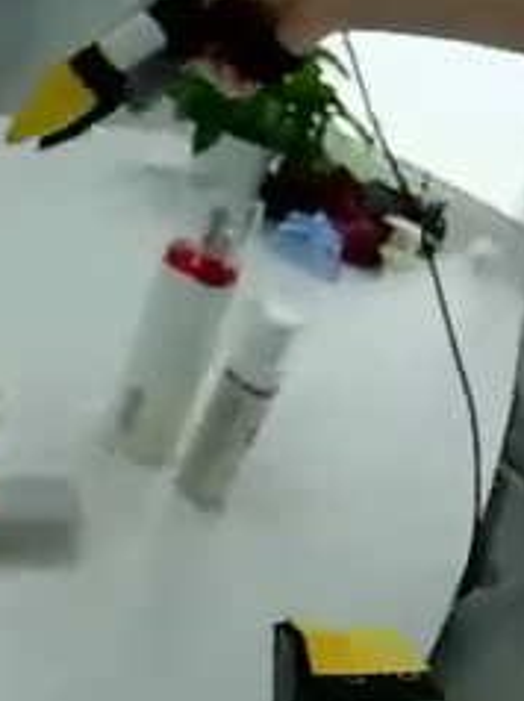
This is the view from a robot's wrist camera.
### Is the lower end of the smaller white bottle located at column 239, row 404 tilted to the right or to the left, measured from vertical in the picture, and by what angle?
Left by 24°

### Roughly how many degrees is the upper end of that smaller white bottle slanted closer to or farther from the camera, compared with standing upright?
Farther by 3°

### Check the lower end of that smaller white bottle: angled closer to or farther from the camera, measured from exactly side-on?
Farther

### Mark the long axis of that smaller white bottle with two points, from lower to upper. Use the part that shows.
column 191, row 502 and column 281, row 304

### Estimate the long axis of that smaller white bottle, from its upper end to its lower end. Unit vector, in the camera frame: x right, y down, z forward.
x=-0.38, y=0.86, z=0.33

